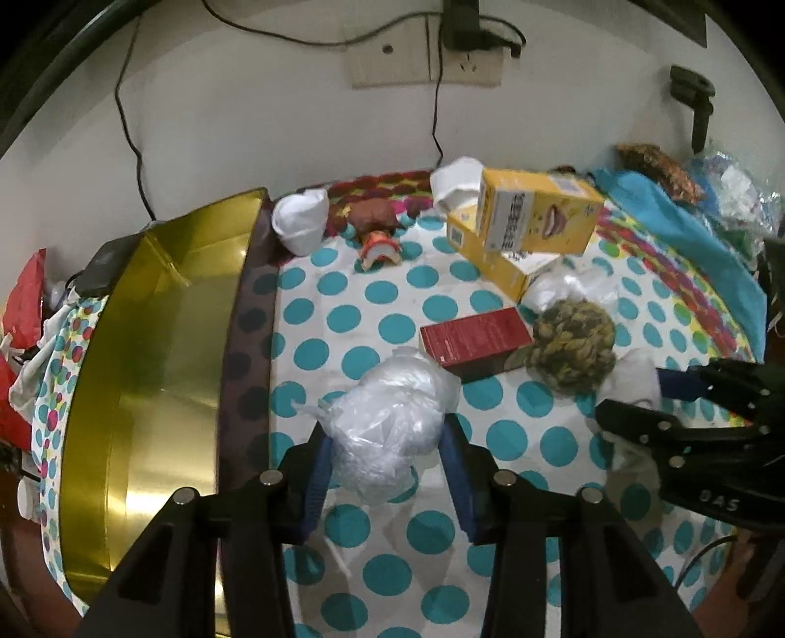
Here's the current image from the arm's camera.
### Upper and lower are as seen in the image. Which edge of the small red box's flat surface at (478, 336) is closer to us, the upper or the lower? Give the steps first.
Normal (right, down, forward): (-0.05, -0.56, -0.83)
Result: lower

